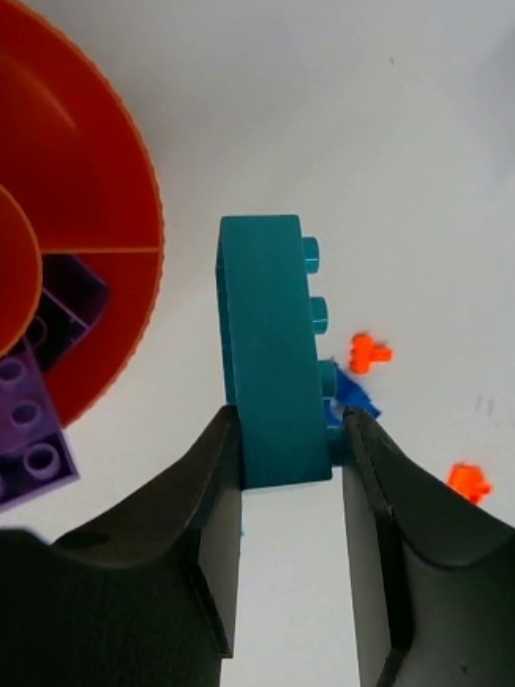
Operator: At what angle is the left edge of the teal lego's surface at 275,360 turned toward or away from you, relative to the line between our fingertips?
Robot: toward by 6°
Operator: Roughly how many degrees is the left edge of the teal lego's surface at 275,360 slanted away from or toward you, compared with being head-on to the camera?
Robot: toward by 4°
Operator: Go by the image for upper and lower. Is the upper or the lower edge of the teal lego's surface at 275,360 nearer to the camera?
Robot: lower
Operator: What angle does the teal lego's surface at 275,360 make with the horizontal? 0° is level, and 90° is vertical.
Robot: 44°
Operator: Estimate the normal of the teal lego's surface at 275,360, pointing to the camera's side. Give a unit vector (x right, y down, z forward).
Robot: (0.04, -0.28, -0.96)
